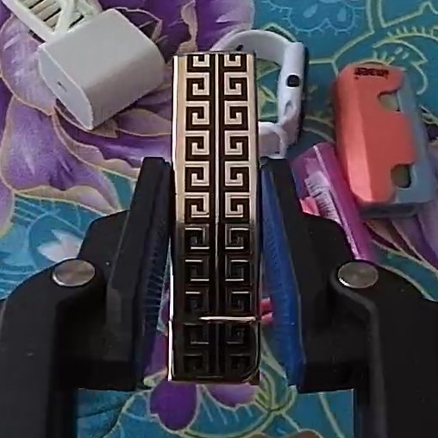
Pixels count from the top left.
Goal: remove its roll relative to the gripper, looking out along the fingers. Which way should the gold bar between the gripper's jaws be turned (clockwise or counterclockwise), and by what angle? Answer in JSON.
{"turn": "counterclockwise", "degrees": 1}
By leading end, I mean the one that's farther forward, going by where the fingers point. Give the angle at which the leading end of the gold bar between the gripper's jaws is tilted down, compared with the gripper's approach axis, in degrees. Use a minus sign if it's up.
-51
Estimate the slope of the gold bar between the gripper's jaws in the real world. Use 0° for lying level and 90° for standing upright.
19 degrees.
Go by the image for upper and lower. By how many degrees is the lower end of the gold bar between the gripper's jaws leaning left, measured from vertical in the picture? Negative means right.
1
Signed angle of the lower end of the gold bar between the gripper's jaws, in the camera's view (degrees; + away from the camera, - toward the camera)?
-4
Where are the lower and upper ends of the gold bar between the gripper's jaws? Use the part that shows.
column 213, row 383 and column 216, row 52
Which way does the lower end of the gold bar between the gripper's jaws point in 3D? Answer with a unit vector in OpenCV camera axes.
x=-0.01, y=1.00, z=-0.06
